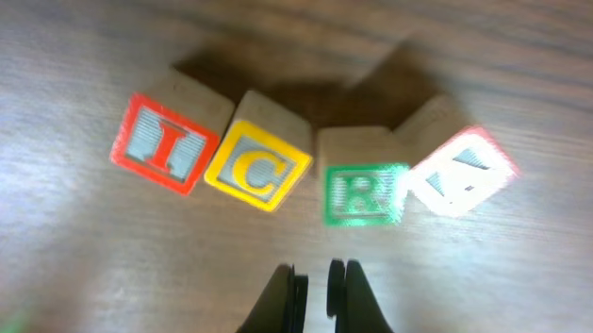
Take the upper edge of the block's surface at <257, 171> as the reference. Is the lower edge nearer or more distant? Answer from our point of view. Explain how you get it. Normal (right, down, forward): (0.02, 0.50, -0.87)
Result: more distant
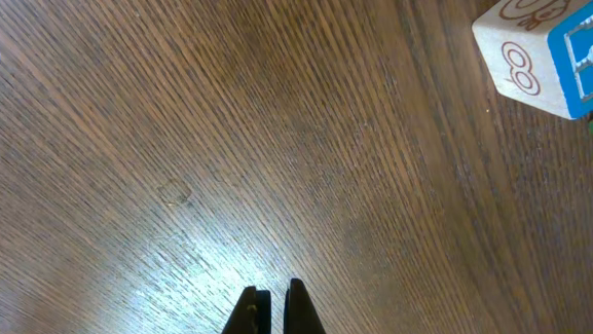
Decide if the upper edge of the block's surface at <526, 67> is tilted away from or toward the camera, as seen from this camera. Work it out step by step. Normal (right, down, forward): (-0.80, 0.58, 0.15)
Result: toward the camera
